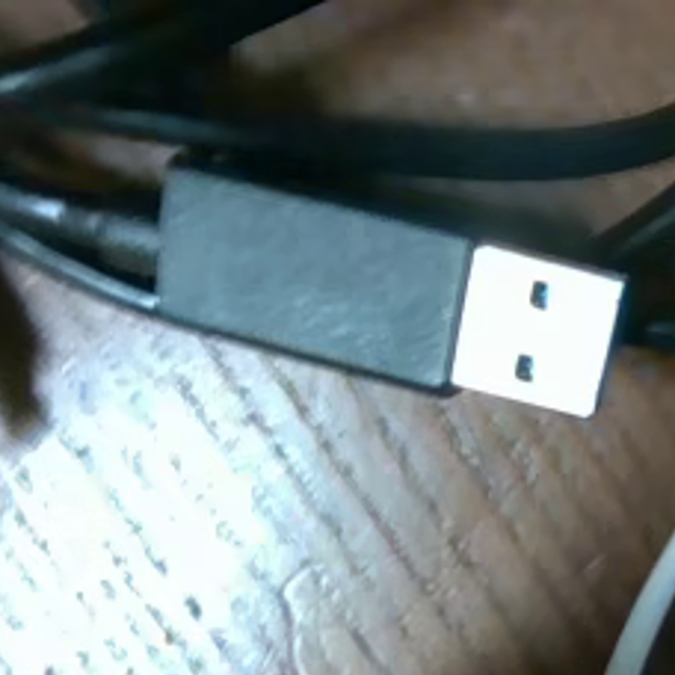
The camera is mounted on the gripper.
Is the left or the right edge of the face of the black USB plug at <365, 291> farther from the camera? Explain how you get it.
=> Normal (right, down, forward): x=-0.38, y=0.06, z=-0.92
Result: Left.
